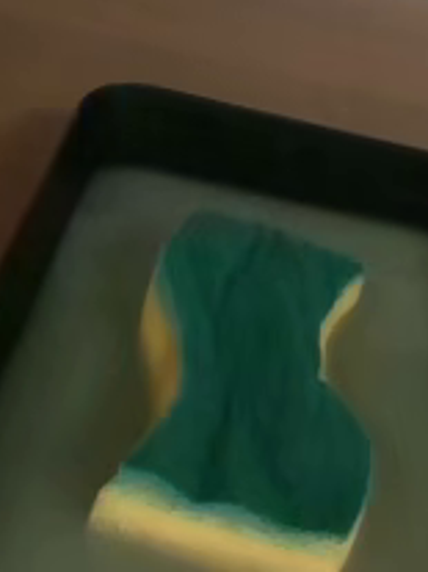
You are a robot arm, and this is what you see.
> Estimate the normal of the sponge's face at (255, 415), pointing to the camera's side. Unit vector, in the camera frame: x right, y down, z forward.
[0.19, -0.69, -0.70]
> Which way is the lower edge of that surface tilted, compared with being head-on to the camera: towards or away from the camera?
Towards.
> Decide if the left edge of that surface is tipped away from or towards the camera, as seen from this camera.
Towards.
